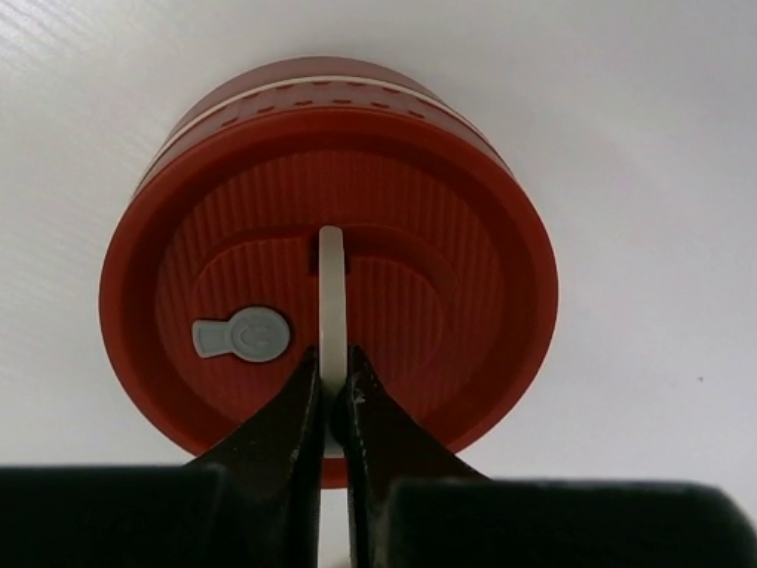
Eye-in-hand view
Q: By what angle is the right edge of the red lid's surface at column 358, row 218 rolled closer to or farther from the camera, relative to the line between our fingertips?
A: farther by 3°
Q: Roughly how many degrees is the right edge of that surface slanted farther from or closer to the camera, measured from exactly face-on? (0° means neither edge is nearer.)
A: farther by 5°
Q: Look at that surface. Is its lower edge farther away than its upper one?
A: yes
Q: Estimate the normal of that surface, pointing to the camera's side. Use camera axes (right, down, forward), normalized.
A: [0.11, 0.47, -0.88]
